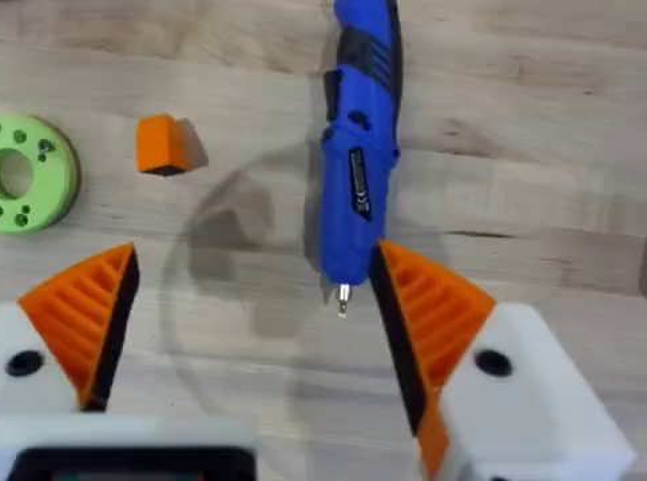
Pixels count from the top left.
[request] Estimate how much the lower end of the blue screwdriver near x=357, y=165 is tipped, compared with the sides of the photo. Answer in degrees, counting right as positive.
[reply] -7
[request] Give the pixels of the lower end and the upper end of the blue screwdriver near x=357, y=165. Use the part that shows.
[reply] x=338, y=315 and x=377, y=0
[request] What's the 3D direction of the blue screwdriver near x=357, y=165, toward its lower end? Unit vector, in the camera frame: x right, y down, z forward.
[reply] x=-0.12, y=0.99, z=0.04
